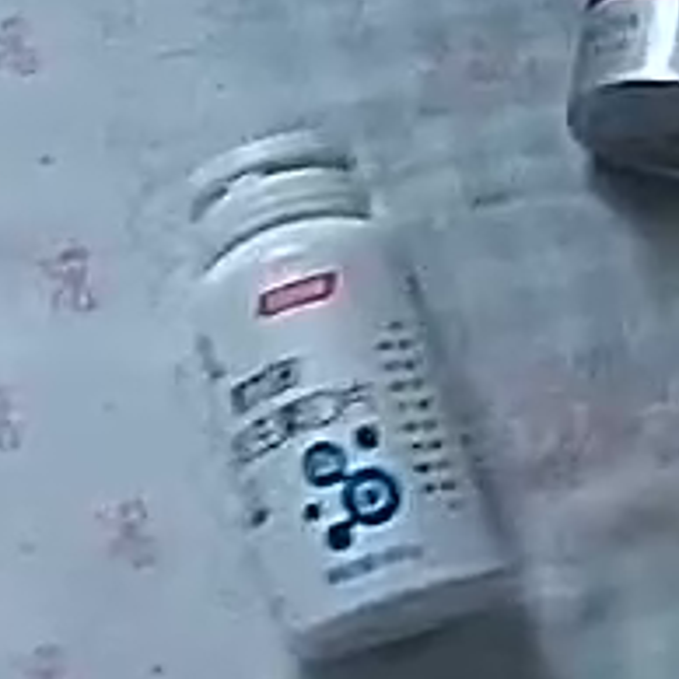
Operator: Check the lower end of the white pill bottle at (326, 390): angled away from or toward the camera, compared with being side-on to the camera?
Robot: Toward.
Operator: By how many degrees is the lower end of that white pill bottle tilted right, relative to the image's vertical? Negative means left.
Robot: 16
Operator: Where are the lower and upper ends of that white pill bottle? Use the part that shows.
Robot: (395, 639) and (253, 140)
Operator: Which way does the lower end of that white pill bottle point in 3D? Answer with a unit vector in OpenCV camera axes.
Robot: x=0.27, y=0.91, z=-0.32
